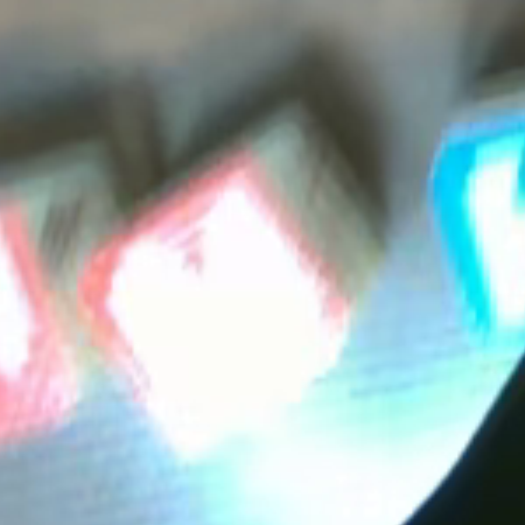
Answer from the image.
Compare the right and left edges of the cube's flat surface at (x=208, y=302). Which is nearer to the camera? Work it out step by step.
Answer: Normal (right, down, forward): [-0.27, 0.33, -0.90]
Result: Right.
